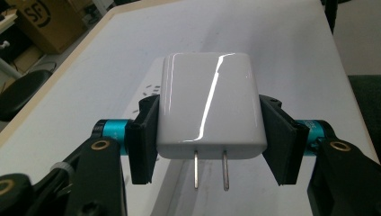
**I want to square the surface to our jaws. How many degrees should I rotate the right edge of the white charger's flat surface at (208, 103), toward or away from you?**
Turn it 3 deg away from me.

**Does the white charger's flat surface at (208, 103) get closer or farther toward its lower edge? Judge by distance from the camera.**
Closer.

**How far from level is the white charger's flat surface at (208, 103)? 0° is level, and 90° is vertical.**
17 deg.

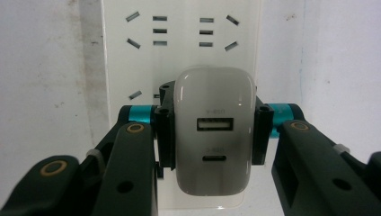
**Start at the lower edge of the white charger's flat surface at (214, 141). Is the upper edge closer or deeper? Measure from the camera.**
Closer.

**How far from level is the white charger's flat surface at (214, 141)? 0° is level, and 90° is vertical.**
5 deg.

